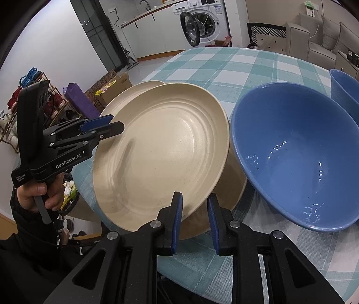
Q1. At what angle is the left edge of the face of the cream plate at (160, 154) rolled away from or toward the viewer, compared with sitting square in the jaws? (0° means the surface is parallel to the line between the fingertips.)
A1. Away from the viewer by 17°

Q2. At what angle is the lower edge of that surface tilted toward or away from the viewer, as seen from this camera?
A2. Toward the viewer by 24°

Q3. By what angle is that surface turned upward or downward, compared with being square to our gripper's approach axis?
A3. Upward by 33°

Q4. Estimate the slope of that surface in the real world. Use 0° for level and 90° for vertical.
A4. 12°

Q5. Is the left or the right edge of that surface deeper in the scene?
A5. The left edge

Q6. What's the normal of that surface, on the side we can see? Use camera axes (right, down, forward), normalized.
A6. x=-0.38, y=-0.37, z=-0.85

